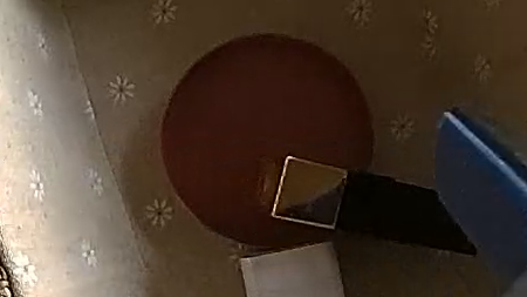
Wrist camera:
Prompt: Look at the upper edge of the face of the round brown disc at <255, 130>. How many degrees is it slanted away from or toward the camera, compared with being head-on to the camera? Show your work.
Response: Normal (right, down, forward): (0.10, 0.02, -1.00)
Result: 0°

